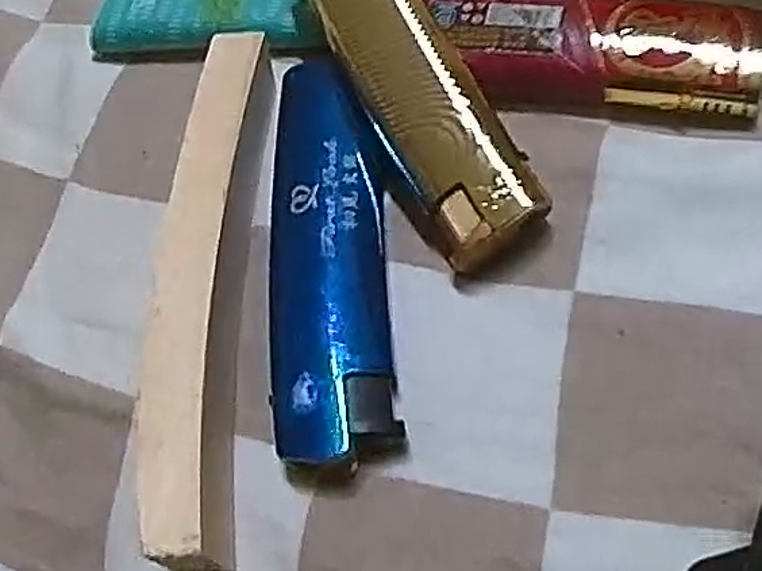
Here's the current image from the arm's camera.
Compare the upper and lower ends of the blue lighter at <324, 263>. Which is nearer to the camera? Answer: lower
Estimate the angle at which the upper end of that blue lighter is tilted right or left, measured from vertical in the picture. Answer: 2° left
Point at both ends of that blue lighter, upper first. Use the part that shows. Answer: <328, 58> and <343, 468>
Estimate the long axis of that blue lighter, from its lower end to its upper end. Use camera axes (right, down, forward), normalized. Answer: x=-0.08, y=-0.88, z=0.46
